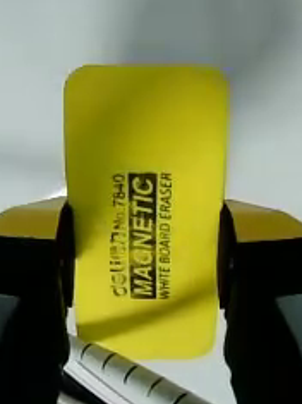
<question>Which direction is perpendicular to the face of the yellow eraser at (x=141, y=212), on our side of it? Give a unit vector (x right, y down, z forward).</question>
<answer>(-0.03, 0.28, -0.96)</answer>
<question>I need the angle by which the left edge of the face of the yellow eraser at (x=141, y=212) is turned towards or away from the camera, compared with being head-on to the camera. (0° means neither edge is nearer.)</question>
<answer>4 degrees away.</answer>
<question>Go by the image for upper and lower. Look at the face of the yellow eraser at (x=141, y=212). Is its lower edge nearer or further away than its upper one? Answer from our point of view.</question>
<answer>Further away.</answer>
